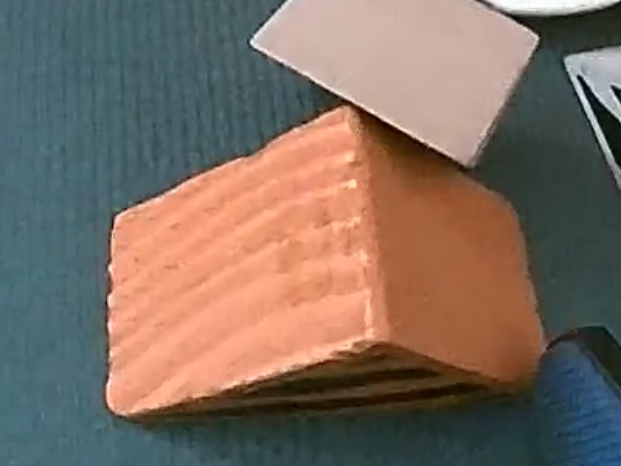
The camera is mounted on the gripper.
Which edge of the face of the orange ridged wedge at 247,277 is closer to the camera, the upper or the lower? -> Lower.
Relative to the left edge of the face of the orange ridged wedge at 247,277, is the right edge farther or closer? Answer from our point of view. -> Closer.
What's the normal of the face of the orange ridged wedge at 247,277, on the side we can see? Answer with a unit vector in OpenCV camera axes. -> (-0.59, -0.35, -0.73)
